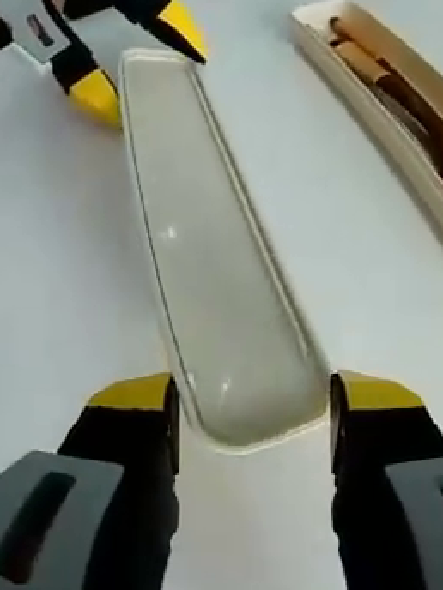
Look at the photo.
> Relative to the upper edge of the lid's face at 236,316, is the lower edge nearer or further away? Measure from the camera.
nearer
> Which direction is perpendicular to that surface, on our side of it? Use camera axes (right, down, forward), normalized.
x=-0.01, y=-0.36, z=-0.93
